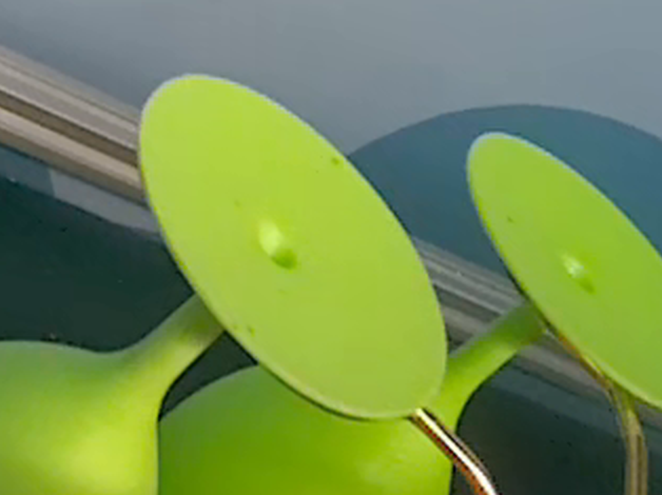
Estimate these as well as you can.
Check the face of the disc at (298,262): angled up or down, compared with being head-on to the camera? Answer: up
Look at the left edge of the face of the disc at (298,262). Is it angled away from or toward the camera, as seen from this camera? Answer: toward
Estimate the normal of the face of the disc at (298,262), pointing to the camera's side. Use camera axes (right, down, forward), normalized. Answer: (0.64, -0.61, -0.46)
